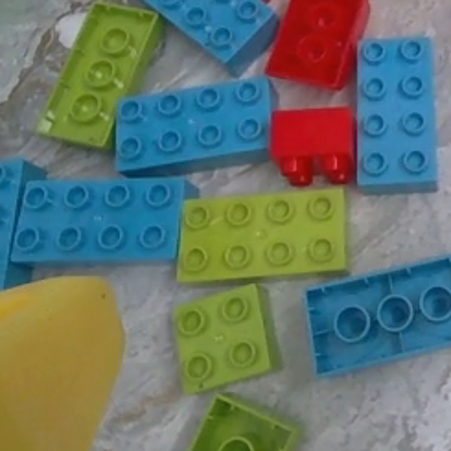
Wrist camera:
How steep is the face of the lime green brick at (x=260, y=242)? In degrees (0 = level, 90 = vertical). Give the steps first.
Normal (right, down, forward): [-0.30, -0.19, -0.94]
Up: [-0.29, -0.19, -0.94]
Result: 0 deg
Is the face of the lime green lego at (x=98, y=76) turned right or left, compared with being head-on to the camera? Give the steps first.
Normal (right, down, forward): [-0.27, -0.18, -0.95]
Result: left
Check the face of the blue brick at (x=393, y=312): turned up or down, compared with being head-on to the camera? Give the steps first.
Normal (right, down, forward): [-0.32, -0.28, -0.91]
Result: up
